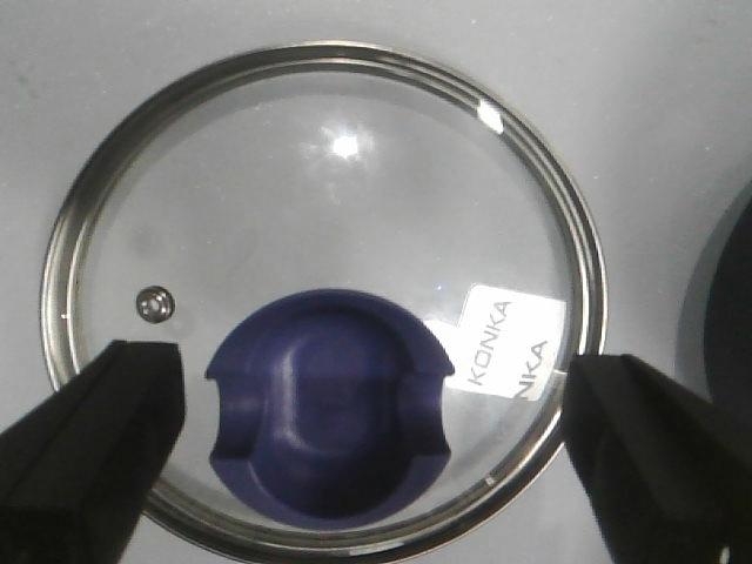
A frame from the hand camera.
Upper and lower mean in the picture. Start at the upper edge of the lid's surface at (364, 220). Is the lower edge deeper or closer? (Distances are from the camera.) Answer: Deeper.
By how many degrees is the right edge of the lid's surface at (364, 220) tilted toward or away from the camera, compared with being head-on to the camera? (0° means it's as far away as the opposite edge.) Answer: Away by 4°.
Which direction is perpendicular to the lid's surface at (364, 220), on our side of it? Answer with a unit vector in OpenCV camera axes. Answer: x=0.09, y=0.28, z=-0.96
